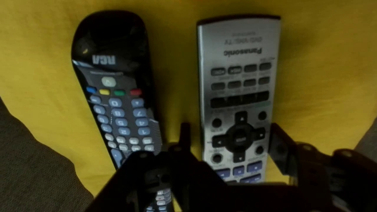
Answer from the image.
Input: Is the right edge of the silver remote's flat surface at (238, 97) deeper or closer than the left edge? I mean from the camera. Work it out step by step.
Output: Normal (right, down, forward): (0.16, 0.36, -0.92)
Result: deeper
